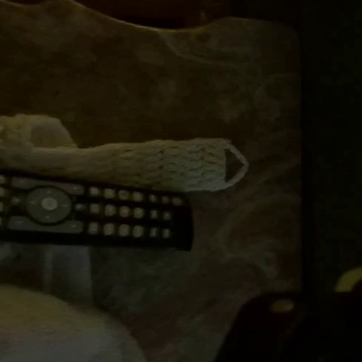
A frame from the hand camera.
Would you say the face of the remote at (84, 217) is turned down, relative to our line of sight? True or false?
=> false
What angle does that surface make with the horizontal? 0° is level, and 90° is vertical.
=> 41 degrees
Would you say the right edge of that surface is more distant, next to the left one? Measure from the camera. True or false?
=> true
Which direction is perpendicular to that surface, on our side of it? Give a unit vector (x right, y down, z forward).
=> x=0.49, y=-0.38, z=-0.79
